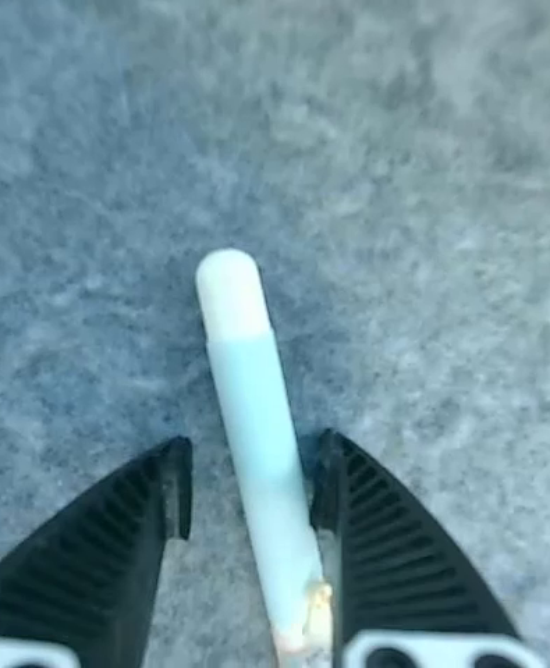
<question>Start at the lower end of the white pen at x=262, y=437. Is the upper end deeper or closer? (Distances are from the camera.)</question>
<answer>closer</answer>
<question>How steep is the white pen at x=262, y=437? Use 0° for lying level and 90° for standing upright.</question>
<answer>0°</answer>
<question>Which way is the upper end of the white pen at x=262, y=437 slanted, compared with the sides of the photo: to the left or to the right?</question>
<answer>left</answer>
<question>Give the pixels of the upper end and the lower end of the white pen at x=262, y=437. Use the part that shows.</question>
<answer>x=226, y=248 and x=303, y=648</answer>
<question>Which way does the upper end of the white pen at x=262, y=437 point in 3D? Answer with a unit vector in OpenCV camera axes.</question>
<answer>x=-0.18, y=-0.97, z=-0.18</answer>
